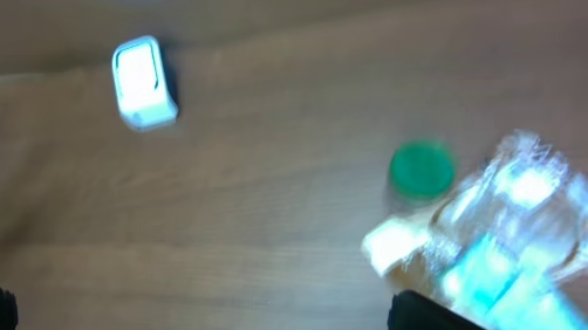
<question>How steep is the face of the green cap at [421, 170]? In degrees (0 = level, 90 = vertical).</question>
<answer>5°</answer>
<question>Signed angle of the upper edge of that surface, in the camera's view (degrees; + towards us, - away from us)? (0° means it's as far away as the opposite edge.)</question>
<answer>-15</answer>
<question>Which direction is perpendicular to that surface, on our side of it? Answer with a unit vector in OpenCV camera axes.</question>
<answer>[-0.18, -0.27, -0.95]</answer>
